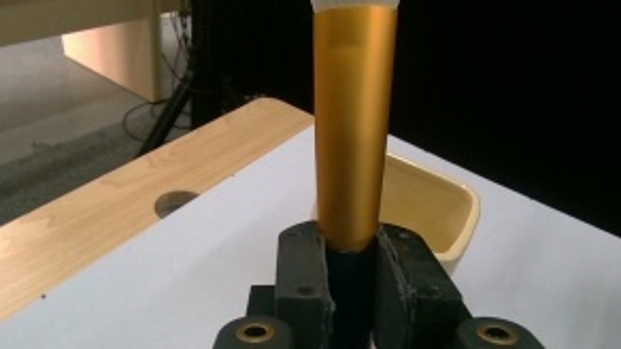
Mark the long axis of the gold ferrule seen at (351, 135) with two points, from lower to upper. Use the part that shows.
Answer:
(343, 250) and (359, 6)
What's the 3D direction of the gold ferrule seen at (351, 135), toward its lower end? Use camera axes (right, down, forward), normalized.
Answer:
x=-0.02, y=0.94, z=0.33
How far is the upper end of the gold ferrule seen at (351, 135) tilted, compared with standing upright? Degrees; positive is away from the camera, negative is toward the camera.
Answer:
13
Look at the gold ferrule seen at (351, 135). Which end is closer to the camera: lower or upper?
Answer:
upper
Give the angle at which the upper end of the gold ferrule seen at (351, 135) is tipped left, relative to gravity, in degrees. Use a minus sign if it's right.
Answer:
11
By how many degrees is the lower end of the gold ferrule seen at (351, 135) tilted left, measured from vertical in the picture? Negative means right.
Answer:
4
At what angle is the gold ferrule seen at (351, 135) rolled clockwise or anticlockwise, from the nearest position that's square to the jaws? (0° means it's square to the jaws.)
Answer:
clockwise by 1°
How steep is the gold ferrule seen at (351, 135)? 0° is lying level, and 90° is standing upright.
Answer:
73°
